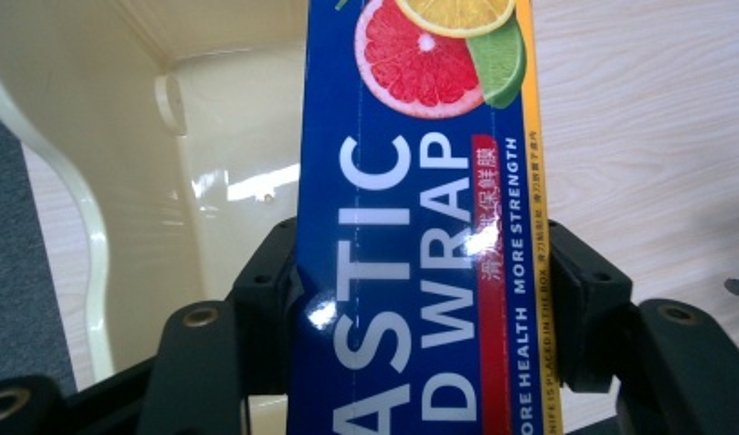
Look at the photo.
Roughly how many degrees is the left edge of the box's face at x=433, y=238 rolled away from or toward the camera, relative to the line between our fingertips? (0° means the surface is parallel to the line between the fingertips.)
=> 0 degrees
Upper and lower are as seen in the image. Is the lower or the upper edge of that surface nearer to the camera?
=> lower
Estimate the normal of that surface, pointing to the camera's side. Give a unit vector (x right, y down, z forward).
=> x=-0.02, y=-0.20, z=-0.98
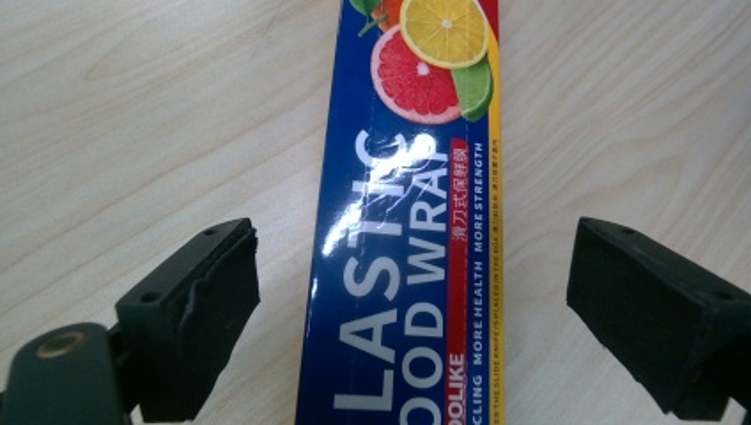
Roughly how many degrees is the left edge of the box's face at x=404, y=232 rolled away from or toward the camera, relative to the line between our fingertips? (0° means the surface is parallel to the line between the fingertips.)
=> 8 degrees toward
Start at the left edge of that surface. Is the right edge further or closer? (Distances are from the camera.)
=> further
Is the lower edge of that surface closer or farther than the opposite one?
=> closer
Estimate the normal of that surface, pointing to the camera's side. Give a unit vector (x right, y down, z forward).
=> x=0.13, y=-0.23, z=-0.96
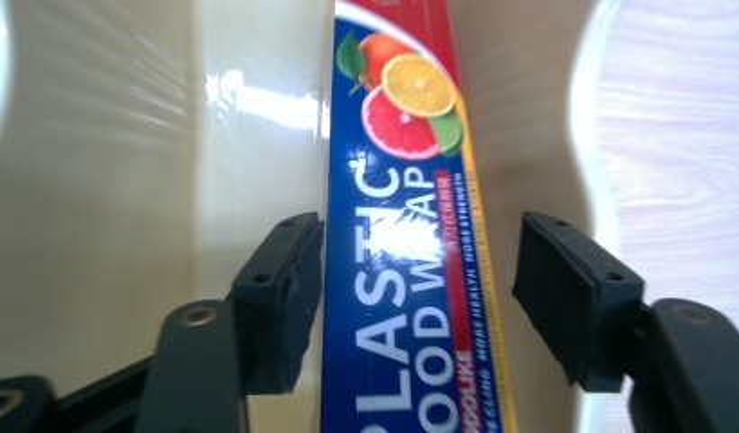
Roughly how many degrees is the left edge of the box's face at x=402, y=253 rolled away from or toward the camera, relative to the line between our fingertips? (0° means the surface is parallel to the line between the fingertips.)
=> 9 degrees toward
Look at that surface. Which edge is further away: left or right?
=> right
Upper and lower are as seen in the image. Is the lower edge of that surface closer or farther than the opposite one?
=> closer
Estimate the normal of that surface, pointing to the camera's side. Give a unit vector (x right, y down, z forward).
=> x=0.13, y=-0.44, z=-0.89
